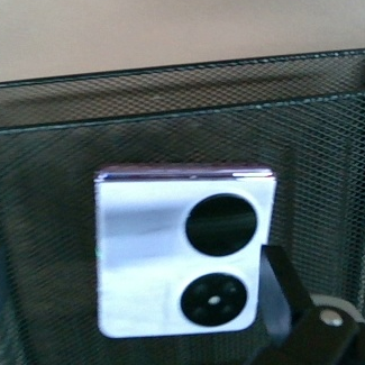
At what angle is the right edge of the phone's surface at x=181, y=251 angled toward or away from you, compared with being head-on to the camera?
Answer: Away by 7 degrees.
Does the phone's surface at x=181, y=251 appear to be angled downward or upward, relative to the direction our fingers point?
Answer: Down.
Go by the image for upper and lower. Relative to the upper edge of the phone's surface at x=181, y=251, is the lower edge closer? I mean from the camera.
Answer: No.
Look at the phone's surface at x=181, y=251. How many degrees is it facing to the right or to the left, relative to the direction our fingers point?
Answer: Right by 3 degrees.
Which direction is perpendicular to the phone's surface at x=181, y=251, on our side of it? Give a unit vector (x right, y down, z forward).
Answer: x=0.10, y=0.48, z=-0.87
